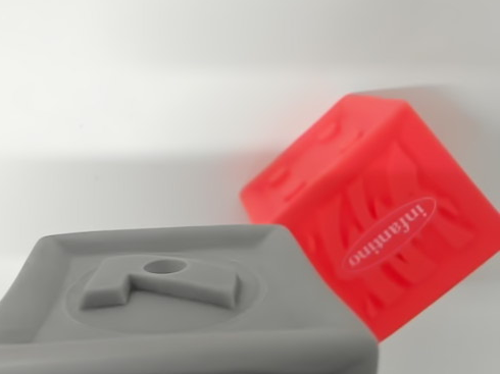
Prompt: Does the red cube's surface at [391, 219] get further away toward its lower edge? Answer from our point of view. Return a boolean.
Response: True

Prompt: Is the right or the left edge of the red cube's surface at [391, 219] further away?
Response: The right edge.

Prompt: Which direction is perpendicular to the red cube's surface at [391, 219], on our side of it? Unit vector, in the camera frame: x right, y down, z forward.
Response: x=0.13, y=0.19, z=-0.97

